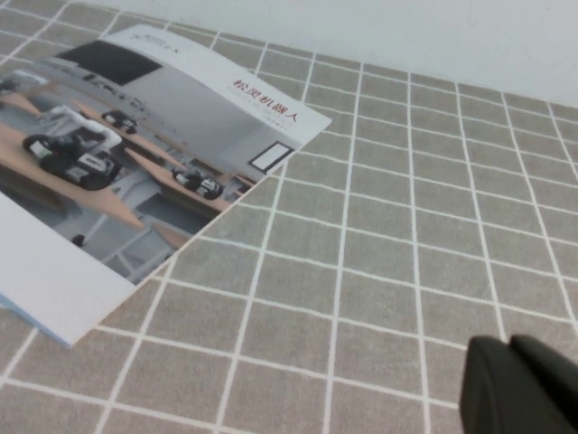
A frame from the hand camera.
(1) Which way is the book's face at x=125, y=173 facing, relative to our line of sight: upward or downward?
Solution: up
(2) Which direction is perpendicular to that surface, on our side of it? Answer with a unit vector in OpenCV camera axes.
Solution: (0.22, -0.73, -0.65)
